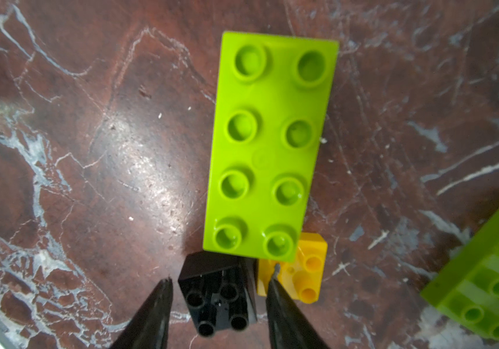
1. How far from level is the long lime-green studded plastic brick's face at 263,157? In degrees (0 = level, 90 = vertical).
1 deg
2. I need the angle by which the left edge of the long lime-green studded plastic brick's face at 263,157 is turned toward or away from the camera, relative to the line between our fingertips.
5 deg away from the camera
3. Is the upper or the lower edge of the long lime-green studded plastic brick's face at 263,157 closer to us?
the upper edge
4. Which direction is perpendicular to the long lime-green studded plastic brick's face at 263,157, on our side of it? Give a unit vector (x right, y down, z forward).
x=0.06, y=0.24, z=-0.97
